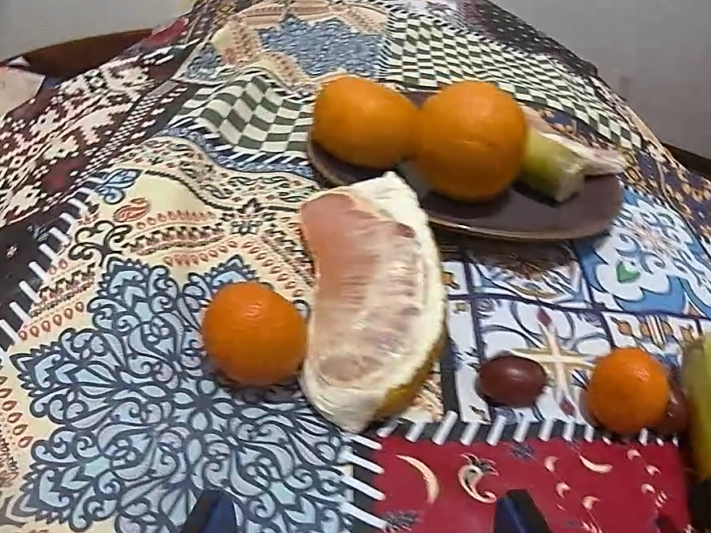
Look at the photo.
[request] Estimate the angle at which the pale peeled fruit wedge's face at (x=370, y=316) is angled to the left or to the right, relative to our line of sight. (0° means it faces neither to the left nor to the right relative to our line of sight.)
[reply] 12 degrees to the left
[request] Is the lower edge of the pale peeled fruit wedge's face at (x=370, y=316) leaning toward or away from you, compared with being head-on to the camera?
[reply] Toward me
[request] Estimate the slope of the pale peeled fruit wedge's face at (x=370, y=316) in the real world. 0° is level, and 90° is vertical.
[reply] 22 degrees
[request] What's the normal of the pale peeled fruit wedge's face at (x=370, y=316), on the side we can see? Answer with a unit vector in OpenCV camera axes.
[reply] x=-0.19, y=-0.65, z=-0.73
